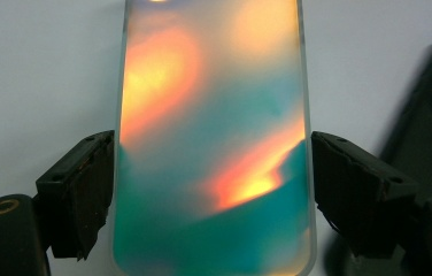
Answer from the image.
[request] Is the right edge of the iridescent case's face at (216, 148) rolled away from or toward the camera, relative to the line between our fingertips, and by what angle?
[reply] 0°
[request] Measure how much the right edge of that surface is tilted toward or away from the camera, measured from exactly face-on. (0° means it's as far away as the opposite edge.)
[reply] 6° away
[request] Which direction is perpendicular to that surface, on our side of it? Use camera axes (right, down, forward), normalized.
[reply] (0.11, -0.13, -0.99)
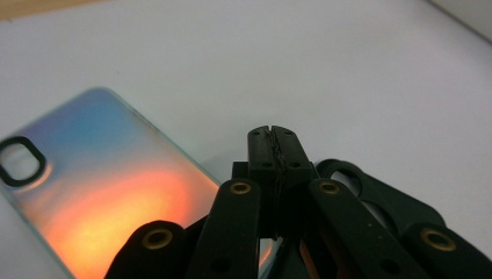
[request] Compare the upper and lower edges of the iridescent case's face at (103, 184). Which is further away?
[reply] upper
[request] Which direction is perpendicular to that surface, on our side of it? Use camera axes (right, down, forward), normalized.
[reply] (0.12, -0.52, -0.85)
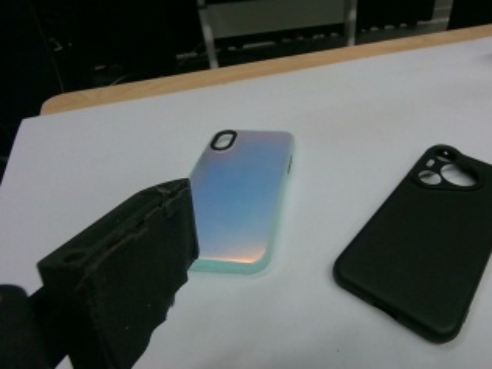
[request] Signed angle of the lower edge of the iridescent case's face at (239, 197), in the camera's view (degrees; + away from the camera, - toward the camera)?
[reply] -45
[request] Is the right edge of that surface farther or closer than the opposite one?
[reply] closer
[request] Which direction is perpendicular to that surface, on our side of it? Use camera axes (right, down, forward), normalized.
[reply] (-0.13, -0.73, -0.67)
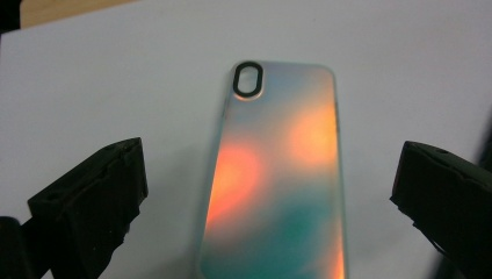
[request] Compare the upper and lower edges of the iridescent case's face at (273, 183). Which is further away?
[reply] upper
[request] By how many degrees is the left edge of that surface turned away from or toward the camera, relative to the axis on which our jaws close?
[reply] 0°
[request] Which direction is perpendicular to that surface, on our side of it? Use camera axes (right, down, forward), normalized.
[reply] (0.00, -0.47, -0.88)
